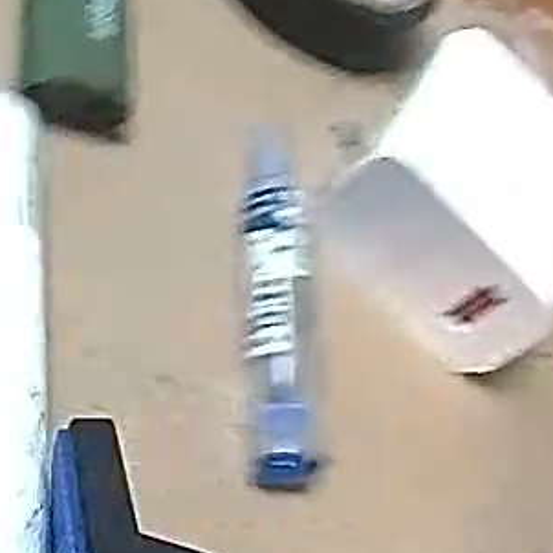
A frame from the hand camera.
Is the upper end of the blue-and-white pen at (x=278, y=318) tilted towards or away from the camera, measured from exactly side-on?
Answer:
away from the camera
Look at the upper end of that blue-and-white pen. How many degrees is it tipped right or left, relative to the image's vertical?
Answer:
3° left
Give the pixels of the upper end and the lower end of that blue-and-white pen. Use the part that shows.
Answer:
(x=267, y=142) and (x=284, y=494)
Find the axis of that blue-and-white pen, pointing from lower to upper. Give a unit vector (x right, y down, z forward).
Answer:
(-0.05, -0.87, 0.49)
